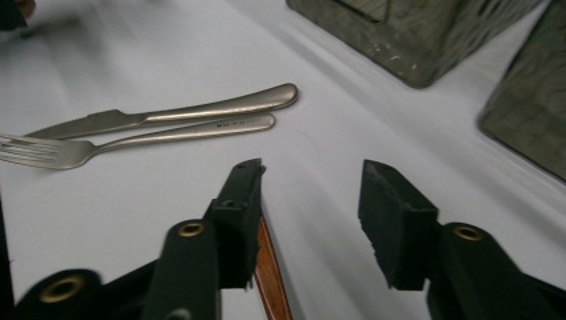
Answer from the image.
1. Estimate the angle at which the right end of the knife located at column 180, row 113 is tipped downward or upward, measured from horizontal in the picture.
upward by 8°
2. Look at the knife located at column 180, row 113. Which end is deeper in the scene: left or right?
the left end
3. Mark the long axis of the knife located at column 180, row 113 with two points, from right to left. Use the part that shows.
column 298, row 98 and column 27, row 134
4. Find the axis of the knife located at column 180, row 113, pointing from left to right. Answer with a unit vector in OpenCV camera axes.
x=0.98, y=-0.10, z=-0.15
